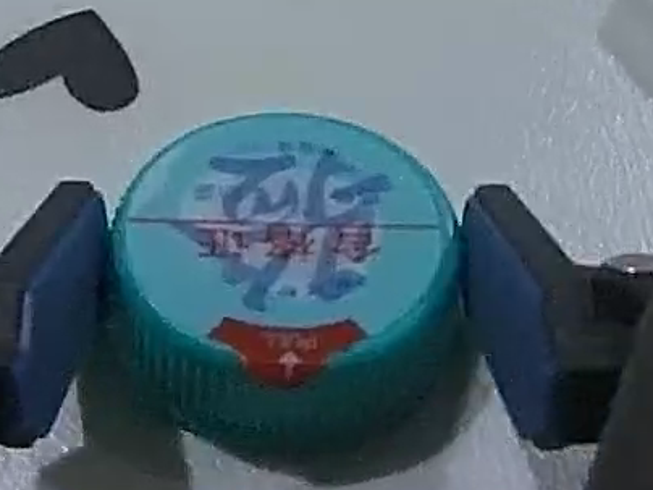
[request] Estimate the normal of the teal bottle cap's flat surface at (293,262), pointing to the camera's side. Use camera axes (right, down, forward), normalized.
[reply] x=0.03, y=-0.60, z=-0.80
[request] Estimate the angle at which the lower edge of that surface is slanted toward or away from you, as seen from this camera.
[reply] 36 degrees toward
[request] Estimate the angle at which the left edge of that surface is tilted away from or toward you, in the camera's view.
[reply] 1 degree toward
